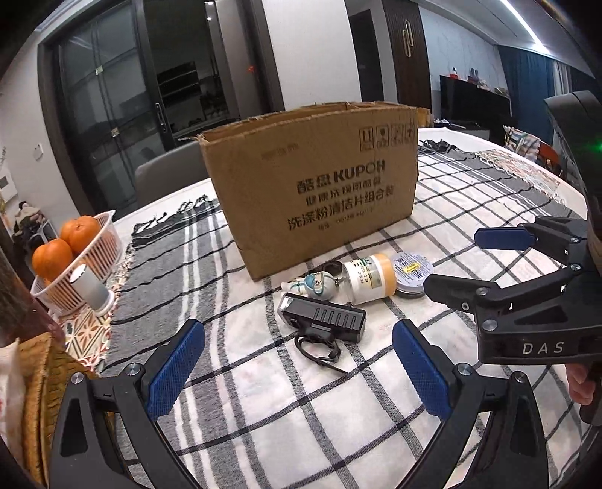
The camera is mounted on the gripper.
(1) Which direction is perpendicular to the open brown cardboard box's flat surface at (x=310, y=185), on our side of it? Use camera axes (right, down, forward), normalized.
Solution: (0.39, 0.52, -0.76)
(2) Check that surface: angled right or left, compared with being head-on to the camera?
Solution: right
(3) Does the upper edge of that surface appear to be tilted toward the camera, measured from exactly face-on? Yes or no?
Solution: yes
